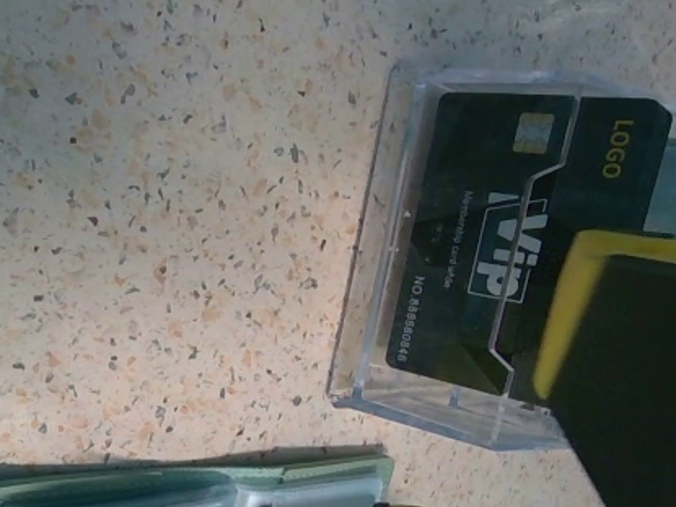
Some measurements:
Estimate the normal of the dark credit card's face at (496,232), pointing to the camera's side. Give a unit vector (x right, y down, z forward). [-0.42, -0.12, -0.90]
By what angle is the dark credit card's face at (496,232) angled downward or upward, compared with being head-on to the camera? 9 degrees up
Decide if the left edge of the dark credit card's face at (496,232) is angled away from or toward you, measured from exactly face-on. Away
